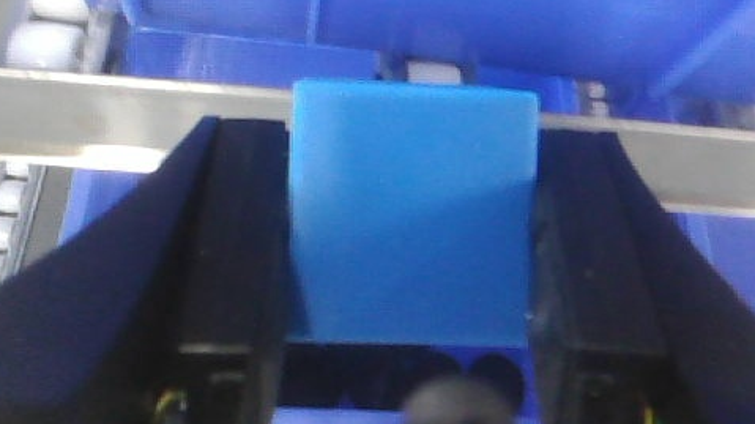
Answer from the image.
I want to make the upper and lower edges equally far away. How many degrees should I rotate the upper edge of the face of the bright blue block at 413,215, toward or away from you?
Turn it away from me by 18 degrees.
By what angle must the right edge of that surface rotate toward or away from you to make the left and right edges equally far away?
Turn it toward me by 6 degrees.
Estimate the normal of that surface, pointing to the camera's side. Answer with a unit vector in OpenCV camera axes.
[0.06, 0.31, -0.95]
